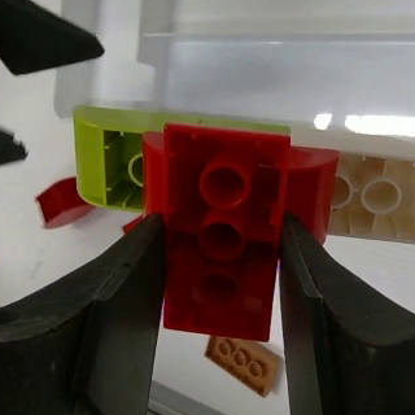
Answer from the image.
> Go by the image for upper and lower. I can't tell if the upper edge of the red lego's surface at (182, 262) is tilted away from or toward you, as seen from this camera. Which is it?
Toward me.
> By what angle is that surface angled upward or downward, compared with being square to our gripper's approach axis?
32 deg upward.
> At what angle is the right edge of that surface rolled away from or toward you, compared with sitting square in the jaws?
0 deg.
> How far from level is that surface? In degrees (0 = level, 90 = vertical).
37 deg.
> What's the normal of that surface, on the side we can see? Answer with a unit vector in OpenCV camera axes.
[-0.08, 0.40, -0.91]
